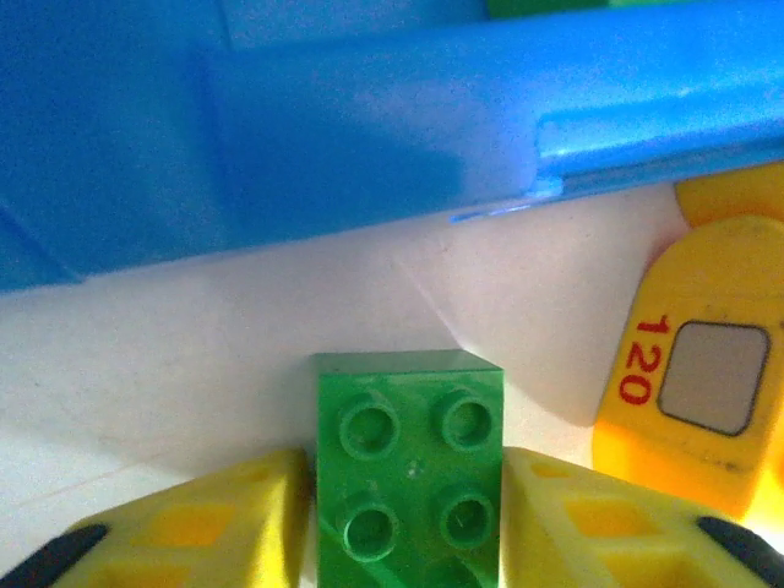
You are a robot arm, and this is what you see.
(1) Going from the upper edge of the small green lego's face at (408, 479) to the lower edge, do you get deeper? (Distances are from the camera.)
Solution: yes
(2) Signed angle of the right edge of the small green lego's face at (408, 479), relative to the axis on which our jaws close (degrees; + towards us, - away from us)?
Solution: -6
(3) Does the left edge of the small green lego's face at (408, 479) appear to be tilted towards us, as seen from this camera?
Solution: yes
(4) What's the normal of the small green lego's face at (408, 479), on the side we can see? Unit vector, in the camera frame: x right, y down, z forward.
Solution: x=0.09, y=0.10, z=-0.99
